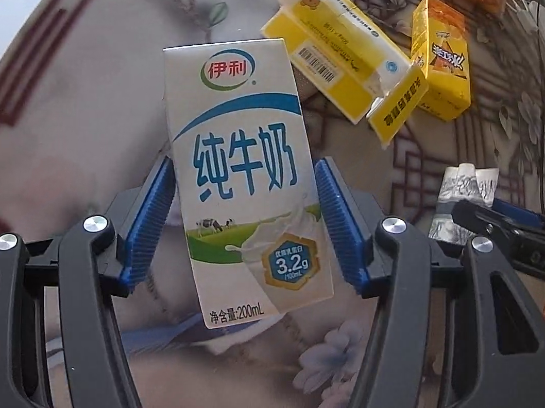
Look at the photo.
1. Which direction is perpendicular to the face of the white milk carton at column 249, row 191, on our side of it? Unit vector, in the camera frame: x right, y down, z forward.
[0.23, 0.04, -0.97]
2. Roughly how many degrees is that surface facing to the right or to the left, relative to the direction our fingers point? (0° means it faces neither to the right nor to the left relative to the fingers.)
9 degrees to the right
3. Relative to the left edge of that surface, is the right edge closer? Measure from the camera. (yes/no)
no
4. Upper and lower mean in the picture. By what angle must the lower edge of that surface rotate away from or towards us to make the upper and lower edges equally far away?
0 degrees
